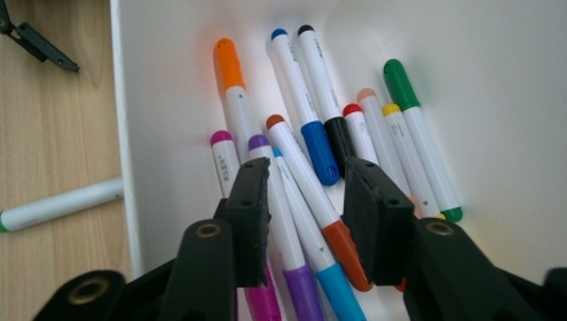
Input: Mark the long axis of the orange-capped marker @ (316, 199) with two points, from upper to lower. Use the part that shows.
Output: (271, 116) and (367, 290)
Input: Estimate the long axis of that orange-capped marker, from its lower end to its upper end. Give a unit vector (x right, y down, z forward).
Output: [-0.45, -0.85, 0.27]
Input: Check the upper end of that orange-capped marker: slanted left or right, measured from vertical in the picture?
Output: Left
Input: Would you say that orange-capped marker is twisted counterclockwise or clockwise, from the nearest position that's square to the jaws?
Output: Counterclockwise
